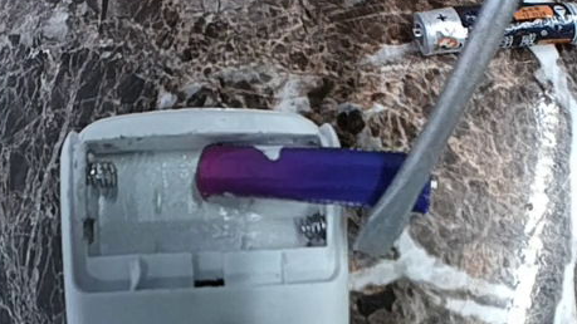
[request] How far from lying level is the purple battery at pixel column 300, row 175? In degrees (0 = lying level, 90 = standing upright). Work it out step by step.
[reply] Ends: right column 404, row 183; left column 196, row 171
Axis, left to right (right, down, forward): (0.93, 0.03, -0.35)
Up: (-0.17, -0.19, -0.97)
Result: 10 degrees.
